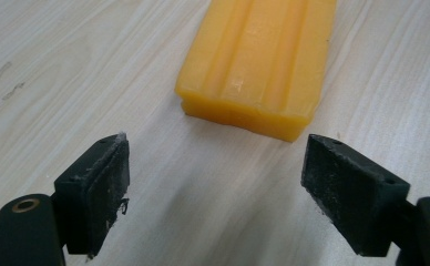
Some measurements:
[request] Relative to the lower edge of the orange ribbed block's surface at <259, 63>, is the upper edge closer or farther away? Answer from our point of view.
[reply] Farther away.
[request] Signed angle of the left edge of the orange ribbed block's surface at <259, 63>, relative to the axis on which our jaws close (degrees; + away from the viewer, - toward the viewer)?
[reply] 5
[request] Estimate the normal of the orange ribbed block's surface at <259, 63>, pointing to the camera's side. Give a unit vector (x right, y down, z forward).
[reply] (-0.02, -0.36, -0.93)
